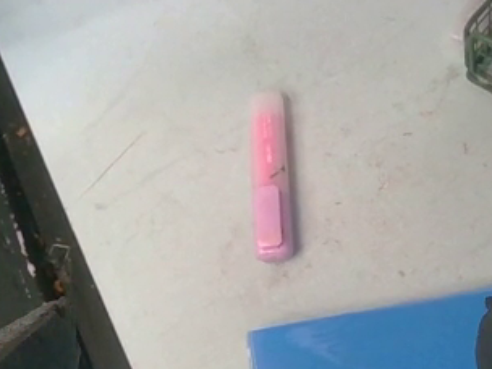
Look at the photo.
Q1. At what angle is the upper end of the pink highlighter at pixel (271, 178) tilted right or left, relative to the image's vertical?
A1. left by 3°

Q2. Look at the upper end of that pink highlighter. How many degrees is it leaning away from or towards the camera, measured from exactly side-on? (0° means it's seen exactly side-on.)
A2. away by 32°

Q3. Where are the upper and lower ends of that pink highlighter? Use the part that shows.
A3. (266, 92) and (275, 261)

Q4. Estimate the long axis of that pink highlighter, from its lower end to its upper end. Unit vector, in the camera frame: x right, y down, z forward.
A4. (-0.03, -0.85, 0.52)

